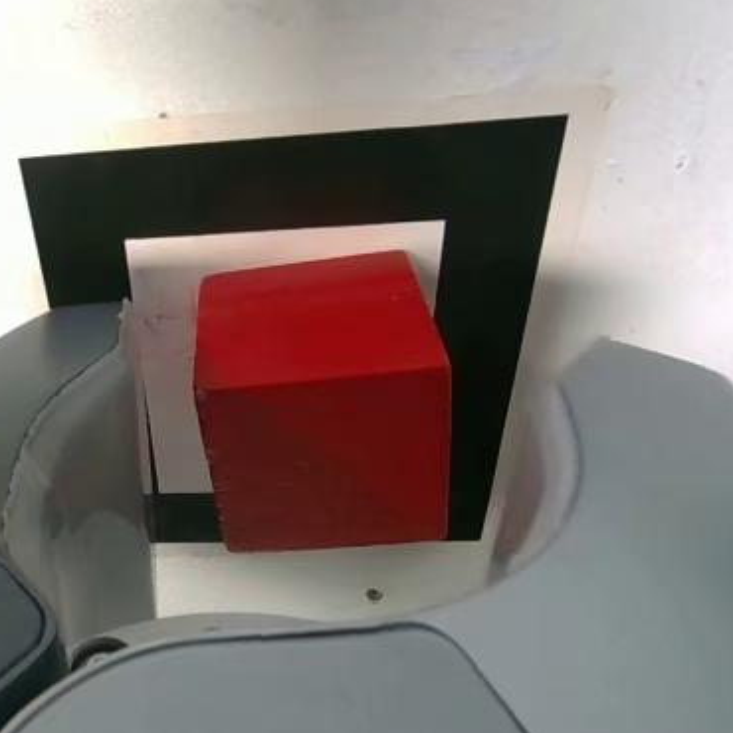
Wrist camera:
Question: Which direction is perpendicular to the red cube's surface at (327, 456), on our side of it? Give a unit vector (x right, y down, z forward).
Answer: [0.17, 0.52, -0.84]

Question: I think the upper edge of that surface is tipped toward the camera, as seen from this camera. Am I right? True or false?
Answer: true

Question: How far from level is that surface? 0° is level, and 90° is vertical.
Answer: 4 degrees

